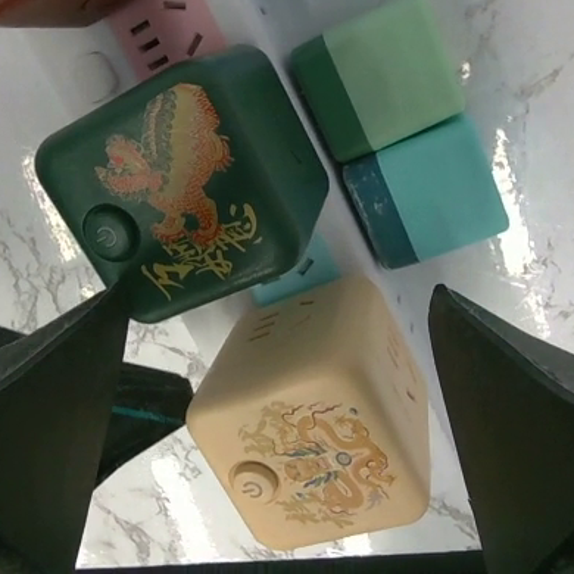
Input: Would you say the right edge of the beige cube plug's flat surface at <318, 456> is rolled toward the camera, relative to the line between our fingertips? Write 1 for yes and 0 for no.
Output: 1
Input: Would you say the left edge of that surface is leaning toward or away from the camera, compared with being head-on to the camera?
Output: Away from the camera
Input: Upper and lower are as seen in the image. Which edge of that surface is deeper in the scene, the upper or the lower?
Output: The lower edge
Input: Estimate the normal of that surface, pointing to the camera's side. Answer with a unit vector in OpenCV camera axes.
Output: x=-0.21, y=0.43, z=-0.88
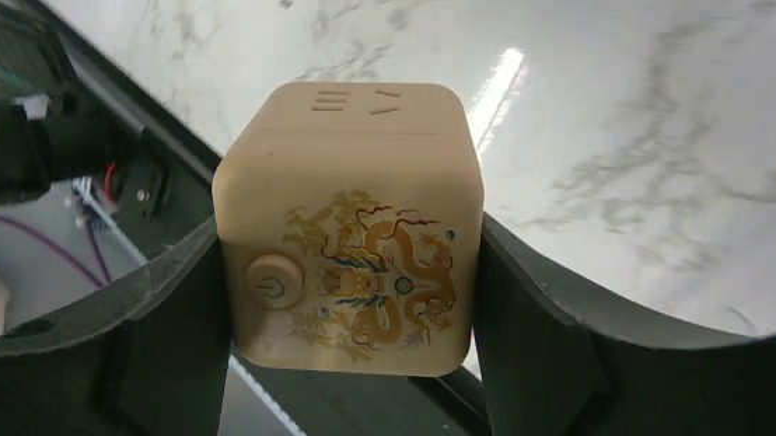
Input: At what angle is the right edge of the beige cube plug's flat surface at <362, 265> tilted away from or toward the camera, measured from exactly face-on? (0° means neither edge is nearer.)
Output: 4 deg toward the camera
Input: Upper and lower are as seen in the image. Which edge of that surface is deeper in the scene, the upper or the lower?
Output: The lower edge
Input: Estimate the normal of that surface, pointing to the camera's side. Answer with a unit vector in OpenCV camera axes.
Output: x=-0.02, y=0.46, z=-0.89
